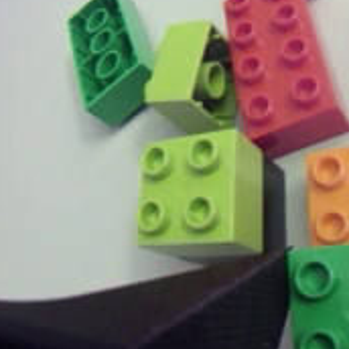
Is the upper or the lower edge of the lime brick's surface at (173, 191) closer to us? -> The lower edge
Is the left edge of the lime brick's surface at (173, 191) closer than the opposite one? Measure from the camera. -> No
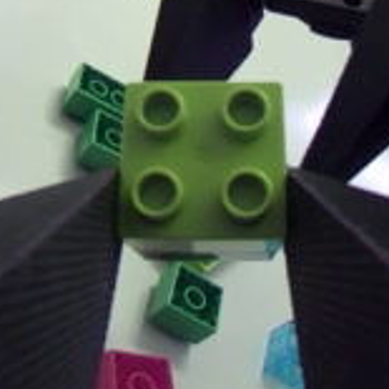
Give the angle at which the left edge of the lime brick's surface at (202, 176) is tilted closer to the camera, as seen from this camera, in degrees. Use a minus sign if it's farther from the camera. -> -3
